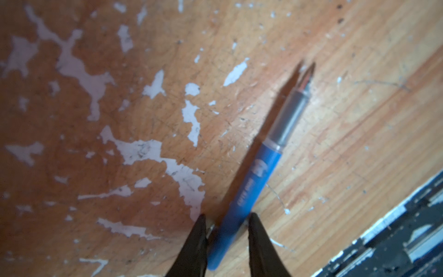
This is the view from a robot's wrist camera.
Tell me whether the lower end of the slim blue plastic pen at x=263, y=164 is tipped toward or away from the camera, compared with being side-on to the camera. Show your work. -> Ends: lower x=208, y=269; upper x=317, y=64
Axis, upper to lower (right, down, forward): [-0.44, 0.88, 0.19]
Result: Away.
